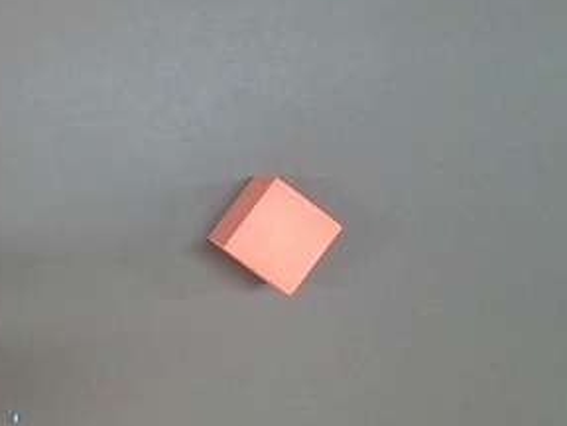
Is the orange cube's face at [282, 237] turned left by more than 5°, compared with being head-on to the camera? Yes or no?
no

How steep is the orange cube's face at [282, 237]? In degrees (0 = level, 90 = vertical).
1°

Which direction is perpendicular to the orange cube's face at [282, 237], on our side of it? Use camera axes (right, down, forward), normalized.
x=0.26, y=0.06, z=-0.96

